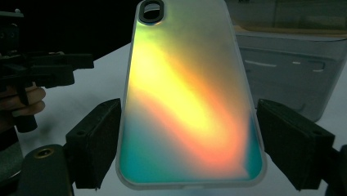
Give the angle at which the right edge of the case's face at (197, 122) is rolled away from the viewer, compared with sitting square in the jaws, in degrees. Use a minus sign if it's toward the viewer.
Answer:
-6
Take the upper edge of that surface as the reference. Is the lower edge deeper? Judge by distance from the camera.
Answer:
no
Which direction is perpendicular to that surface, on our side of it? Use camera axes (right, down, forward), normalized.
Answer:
[-0.09, -0.38, -0.92]
